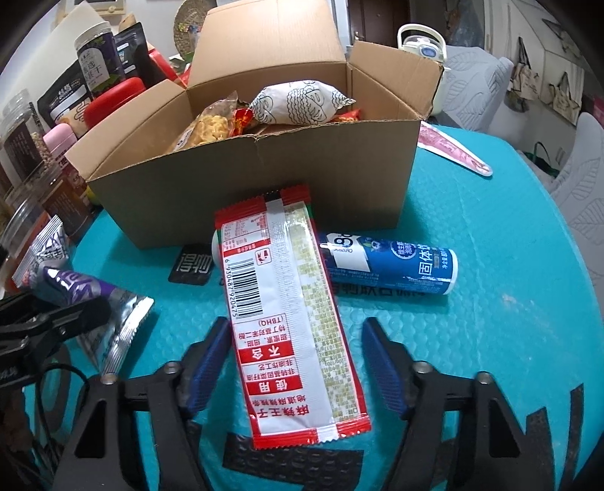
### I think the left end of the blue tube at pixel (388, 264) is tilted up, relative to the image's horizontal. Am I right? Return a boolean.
true

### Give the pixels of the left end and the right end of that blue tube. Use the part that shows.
(318, 254) and (457, 274)

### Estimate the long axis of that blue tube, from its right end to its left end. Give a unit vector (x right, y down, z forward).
(-0.97, -0.13, 0.18)

